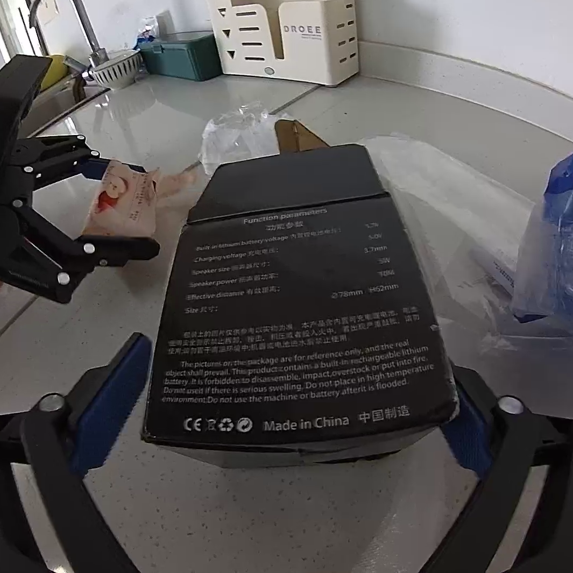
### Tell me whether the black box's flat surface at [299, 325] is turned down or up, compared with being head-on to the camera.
Up.

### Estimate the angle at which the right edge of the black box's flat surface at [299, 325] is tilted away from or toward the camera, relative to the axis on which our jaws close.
10° toward.

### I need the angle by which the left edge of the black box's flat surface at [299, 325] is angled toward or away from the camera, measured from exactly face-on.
8° away.

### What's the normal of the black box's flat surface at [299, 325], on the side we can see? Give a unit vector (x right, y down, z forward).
x=-0.15, y=-0.57, z=-0.81

